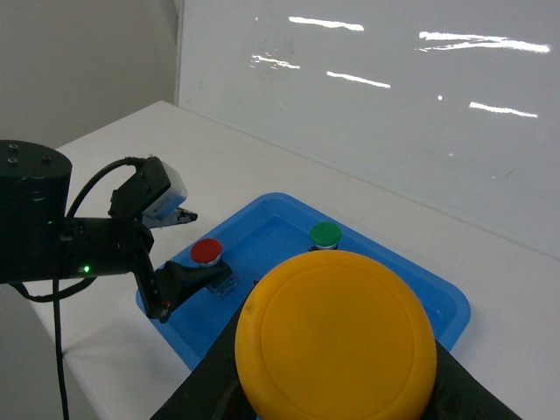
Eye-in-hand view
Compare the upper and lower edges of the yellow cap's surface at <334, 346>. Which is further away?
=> upper
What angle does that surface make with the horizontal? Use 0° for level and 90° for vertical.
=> 19 deg
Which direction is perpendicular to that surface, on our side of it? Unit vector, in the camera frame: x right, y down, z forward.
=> x=0.01, y=-0.51, z=-0.86
